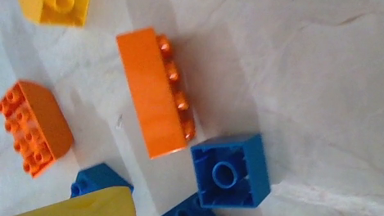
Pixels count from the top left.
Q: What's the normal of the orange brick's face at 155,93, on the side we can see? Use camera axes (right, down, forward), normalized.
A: x=-0.12, y=0.02, z=-0.99
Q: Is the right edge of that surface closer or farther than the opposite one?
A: closer
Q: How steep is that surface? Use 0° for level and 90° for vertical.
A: 30 degrees
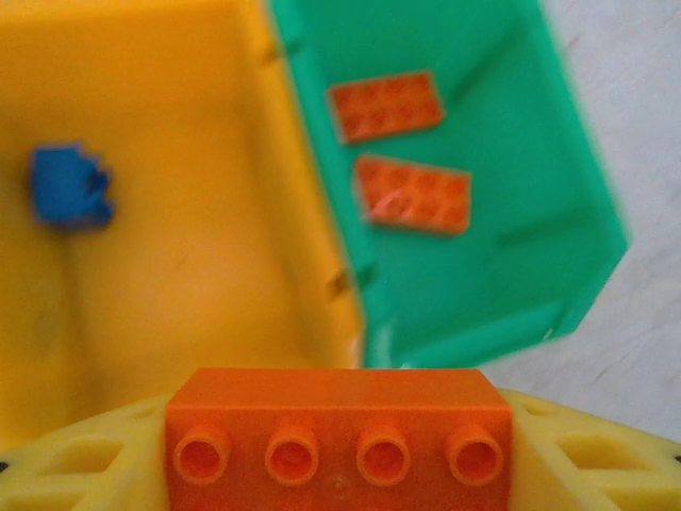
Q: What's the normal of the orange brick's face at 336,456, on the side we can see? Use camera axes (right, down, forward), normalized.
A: x=0.03, y=0.10, z=-1.00
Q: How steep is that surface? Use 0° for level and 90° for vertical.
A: 18 degrees
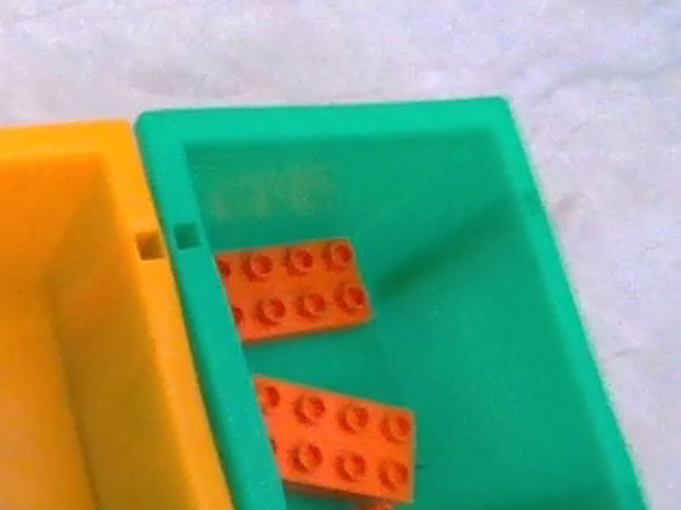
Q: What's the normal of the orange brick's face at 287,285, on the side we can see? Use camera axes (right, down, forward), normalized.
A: x=0.49, y=-0.35, z=-0.80
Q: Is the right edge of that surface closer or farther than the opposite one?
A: farther
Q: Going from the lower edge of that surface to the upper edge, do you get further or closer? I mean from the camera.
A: further
